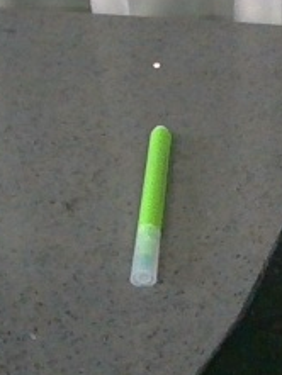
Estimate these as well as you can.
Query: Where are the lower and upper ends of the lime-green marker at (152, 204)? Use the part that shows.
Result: (142, 286) and (162, 126)
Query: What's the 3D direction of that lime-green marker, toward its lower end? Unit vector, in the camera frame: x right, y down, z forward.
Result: x=-0.09, y=0.71, z=-0.69
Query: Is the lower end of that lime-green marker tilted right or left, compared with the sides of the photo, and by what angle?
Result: 7° left
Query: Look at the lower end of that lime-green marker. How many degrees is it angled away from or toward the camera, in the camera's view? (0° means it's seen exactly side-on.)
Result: 43° toward the camera
